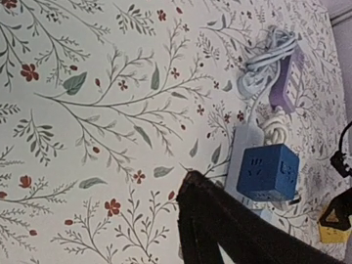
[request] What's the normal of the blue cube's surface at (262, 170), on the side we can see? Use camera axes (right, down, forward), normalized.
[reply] x=-0.66, y=-0.40, z=-0.64
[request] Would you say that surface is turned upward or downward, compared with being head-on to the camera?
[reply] Upward
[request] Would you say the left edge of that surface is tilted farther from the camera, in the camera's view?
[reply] Yes
